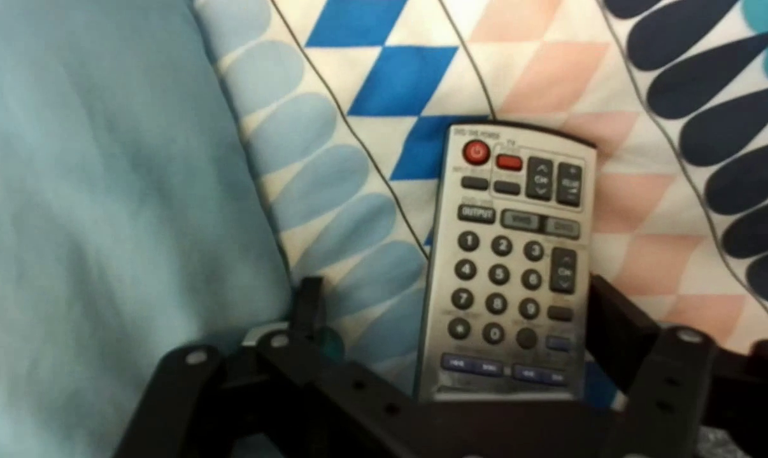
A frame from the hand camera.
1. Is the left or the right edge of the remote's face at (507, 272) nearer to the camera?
Left
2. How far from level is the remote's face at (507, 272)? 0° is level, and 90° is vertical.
10°
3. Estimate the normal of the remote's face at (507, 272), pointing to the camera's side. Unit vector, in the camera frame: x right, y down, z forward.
[0.13, -0.13, -0.98]
